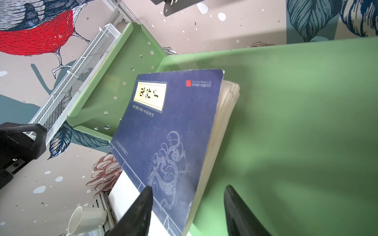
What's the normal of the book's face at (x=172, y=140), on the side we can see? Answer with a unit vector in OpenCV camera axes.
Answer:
(-0.65, -0.22, -0.72)
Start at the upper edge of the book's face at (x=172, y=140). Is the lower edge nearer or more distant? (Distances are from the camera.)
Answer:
nearer
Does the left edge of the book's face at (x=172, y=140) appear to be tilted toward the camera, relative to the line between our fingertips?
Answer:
no
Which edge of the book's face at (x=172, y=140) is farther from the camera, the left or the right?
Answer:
the left edge
